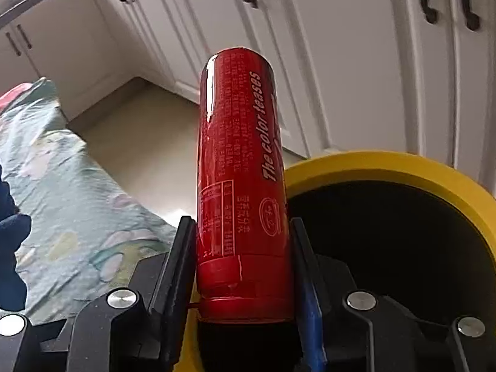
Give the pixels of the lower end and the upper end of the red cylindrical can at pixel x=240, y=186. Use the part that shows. x=247, y=323 and x=234, y=48
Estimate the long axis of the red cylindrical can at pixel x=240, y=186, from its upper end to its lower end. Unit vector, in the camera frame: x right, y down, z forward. [0.05, 0.90, -0.42]
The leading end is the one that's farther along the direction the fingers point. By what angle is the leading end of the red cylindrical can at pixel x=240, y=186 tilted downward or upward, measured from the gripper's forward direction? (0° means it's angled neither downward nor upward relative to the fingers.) 43 degrees up
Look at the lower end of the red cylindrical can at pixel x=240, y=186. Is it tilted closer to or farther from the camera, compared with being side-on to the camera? closer
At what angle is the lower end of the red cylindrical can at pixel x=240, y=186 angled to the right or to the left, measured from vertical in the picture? 3 degrees right
